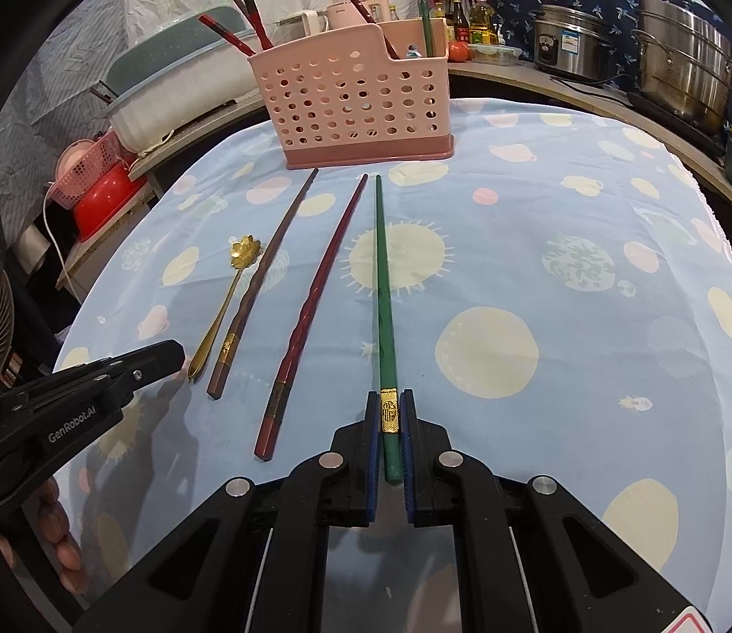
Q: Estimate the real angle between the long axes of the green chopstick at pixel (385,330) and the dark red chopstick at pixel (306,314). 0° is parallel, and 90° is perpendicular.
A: 13 degrees
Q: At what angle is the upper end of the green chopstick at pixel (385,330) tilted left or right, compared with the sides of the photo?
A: left by 3 degrees
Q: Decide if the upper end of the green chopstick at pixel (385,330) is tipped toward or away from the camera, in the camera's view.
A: away
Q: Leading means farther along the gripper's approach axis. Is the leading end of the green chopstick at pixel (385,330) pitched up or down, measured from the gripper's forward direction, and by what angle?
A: up by 37 degrees
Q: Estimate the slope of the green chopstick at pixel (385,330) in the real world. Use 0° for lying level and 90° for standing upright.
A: 4 degrees
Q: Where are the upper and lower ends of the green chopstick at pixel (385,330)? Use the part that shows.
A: (378,175) and (393,484)
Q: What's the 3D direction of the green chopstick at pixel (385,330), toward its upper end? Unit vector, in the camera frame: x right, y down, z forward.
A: x=0.00, y=-0.76, z=0.64
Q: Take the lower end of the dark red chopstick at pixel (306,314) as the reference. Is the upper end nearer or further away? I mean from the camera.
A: further away
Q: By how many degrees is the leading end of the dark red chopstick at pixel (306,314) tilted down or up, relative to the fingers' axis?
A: up by 42 degrees
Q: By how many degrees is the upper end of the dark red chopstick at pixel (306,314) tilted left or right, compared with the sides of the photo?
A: right by 20 degrees
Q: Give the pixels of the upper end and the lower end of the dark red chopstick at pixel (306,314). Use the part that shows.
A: (366,174) and (261,459)
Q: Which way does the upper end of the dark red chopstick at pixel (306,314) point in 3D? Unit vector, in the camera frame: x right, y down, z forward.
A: x=0.20, y=-0.81, z=0.56
